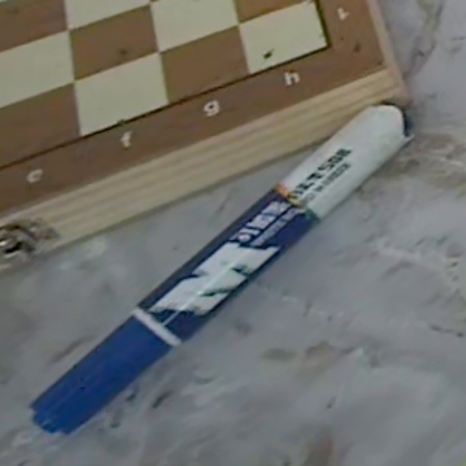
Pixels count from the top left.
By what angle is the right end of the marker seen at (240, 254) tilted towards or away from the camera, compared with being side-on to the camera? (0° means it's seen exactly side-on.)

0 degrees

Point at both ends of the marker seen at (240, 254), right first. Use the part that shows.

(401, 112) and (42, 428)

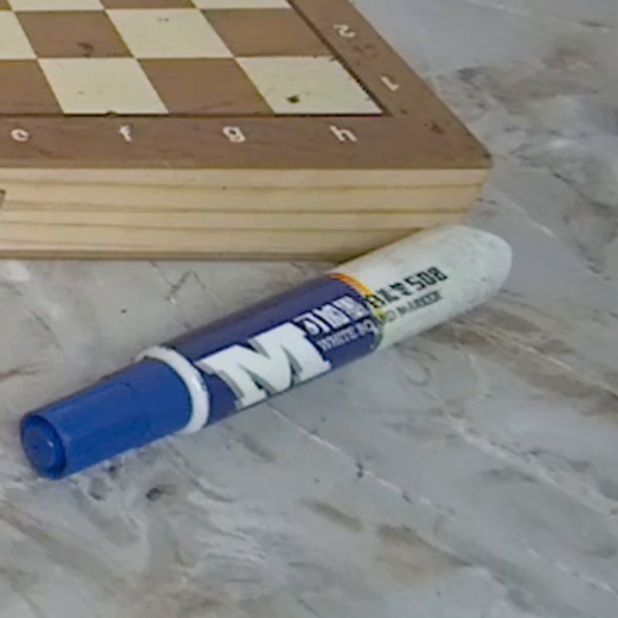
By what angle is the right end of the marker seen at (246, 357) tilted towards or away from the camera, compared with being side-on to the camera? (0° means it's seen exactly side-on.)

away from the camera by 41 degrees

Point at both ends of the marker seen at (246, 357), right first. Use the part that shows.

(508, 244) and (27, 453)

